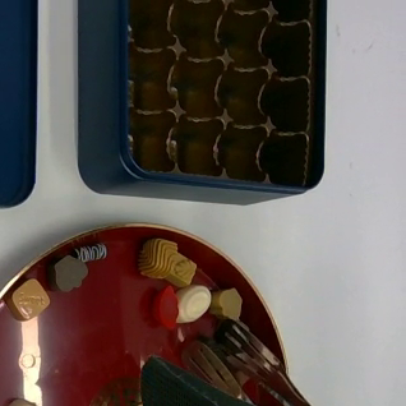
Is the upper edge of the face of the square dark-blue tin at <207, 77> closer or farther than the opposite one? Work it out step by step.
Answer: Normal (right, down, forward): [0.69, -0.11, -0.72]
Result: farther
